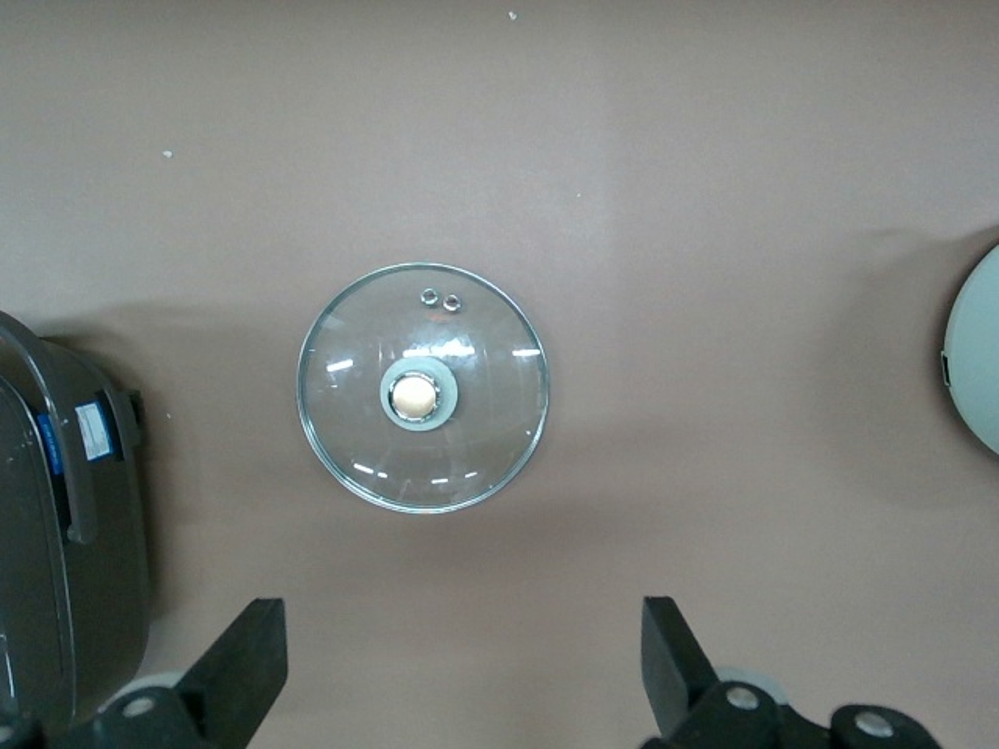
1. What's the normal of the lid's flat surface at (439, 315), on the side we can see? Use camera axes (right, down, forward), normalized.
[-0.01, 0.10, -1.00]
